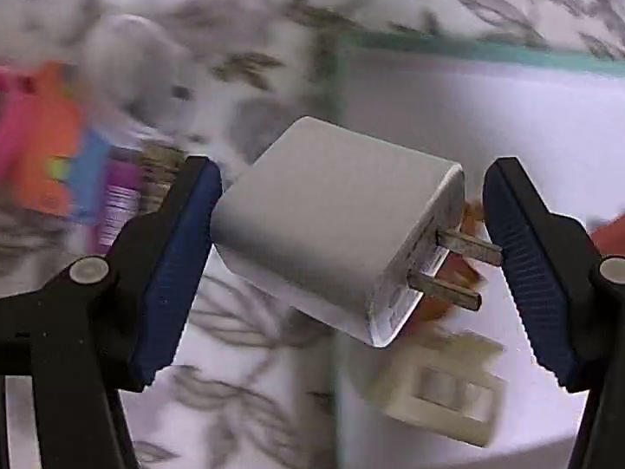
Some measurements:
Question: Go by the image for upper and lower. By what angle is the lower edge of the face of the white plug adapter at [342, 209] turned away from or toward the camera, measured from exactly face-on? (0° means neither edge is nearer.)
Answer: Toward the camera by 28 deg.

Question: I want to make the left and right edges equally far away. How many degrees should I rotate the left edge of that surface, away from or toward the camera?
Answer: Turn it toward the camera by 10 deg.

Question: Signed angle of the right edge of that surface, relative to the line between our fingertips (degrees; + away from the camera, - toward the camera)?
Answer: -9

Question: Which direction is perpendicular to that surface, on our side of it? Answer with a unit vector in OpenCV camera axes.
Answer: [-0.20, -0.43, -0.88]

